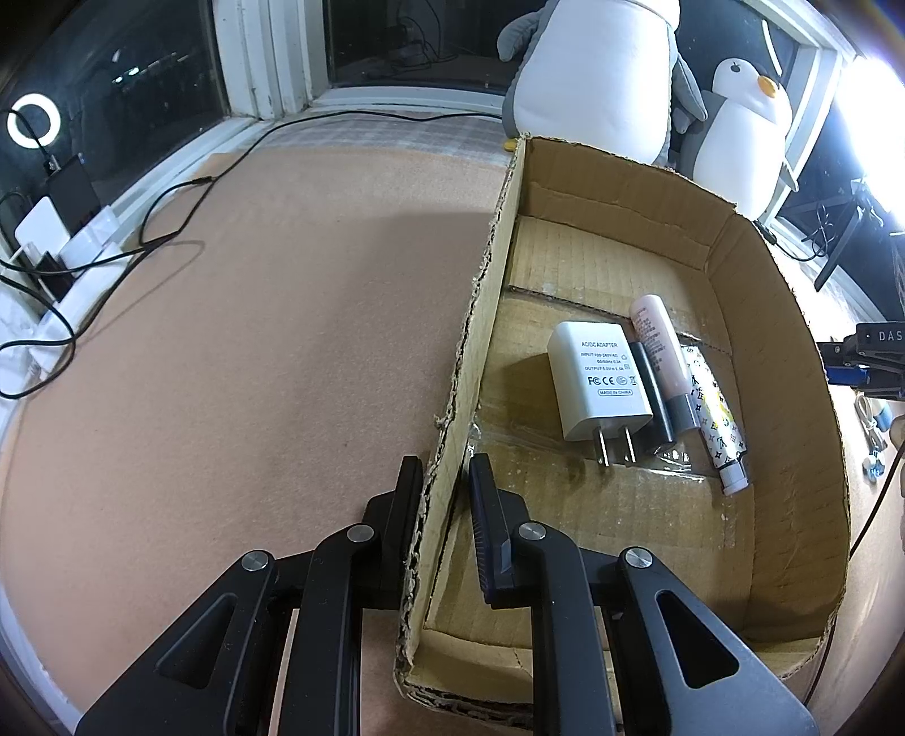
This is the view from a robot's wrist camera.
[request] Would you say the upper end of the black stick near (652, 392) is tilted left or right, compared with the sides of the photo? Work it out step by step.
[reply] Ends: upper (635, 341); lower (667, 444)
Result: left
